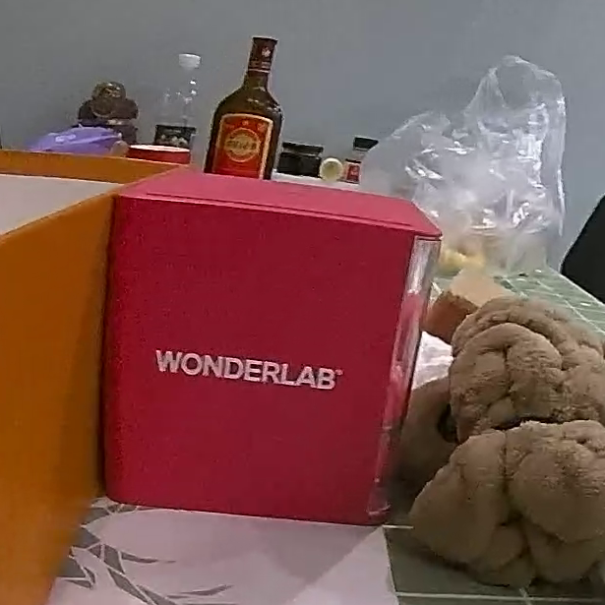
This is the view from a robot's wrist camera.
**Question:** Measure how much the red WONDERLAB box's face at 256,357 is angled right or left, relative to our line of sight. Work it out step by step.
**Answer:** Normal (right, down, forward): [-0.03, 0.25, -0.97]
Result: 5° left

